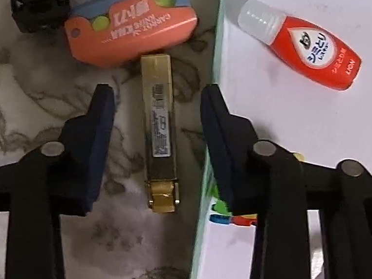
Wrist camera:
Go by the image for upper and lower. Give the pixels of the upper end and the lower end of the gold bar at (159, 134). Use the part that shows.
(155, 54) and (163, 212)
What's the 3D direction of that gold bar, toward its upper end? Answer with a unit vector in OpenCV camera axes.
x=-0.06, y=-1.00, z=-0.04
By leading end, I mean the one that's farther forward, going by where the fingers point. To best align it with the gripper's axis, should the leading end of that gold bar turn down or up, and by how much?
Turn it 53° down.
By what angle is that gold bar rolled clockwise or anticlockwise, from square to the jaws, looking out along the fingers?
3° anticlockwise.
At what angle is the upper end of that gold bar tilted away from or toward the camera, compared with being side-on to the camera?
1° toward the camera.
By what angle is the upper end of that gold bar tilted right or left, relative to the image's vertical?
3° left.
